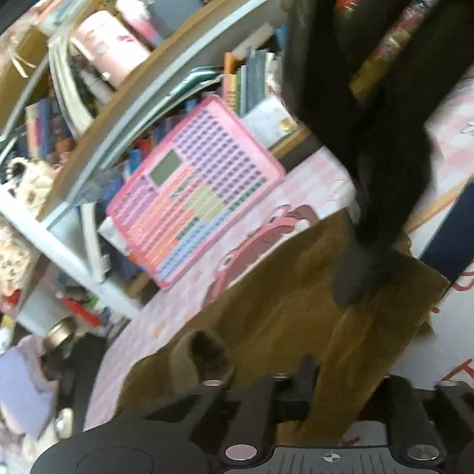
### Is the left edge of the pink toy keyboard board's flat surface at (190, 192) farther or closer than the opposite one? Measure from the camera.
Farther.

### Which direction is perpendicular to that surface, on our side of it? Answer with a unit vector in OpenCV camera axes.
x=-0.28, y=0.09, z=-0.96

